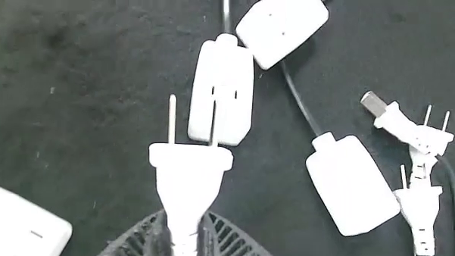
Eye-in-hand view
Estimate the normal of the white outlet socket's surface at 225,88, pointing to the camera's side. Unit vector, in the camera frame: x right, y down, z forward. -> (0.23, -0.38, -0.90)
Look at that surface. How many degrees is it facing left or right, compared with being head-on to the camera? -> Right by 15°
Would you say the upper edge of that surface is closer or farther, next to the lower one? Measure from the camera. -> Farther
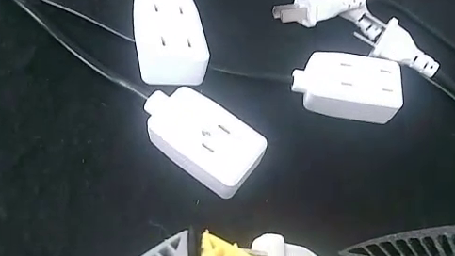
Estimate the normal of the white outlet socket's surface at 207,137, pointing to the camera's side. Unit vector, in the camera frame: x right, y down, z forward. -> (0.09, -0.49, -0.87)
